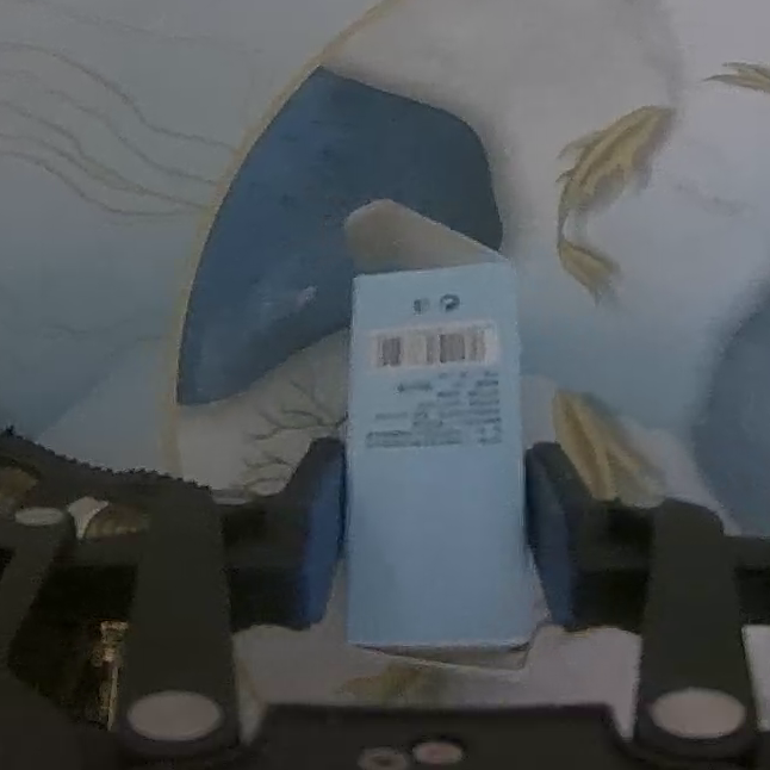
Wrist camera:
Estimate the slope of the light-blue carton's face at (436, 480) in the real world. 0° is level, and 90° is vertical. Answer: 3°.
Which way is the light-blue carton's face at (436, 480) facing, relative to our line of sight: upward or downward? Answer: Up.
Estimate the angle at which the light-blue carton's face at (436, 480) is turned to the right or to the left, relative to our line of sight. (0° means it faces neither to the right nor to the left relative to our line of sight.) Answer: Left by 9°.
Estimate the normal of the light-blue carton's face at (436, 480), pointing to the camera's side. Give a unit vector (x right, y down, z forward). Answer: (-0.21, -0.32, -0.92)
